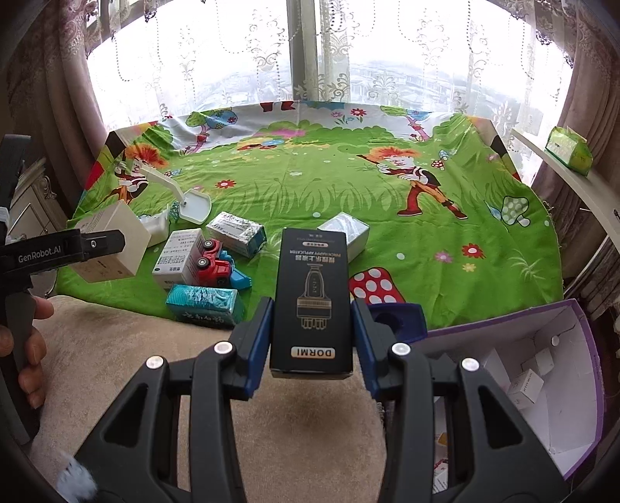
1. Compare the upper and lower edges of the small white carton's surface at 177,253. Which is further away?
upper
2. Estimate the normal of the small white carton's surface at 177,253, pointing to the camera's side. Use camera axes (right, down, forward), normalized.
x=-0.06, y=-0.69, z=-0.72
